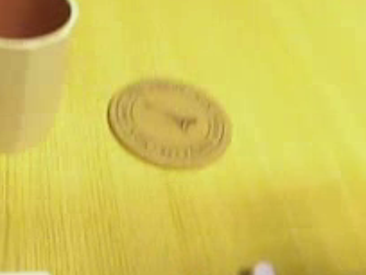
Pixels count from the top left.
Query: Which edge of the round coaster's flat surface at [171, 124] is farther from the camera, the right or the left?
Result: Right.
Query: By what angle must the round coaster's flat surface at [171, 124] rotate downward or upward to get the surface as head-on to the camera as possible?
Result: Turn it down by 41 degrees.
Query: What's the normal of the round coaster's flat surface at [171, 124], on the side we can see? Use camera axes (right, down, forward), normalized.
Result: x=0.28, y=-0.62, z=-0.73
